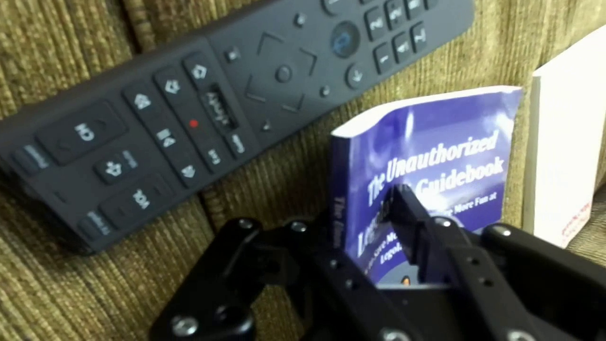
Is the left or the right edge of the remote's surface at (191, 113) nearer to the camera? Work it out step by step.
Normal (right, down, forward): x=0.47, y=0.31, z=-0.82
Result: Left
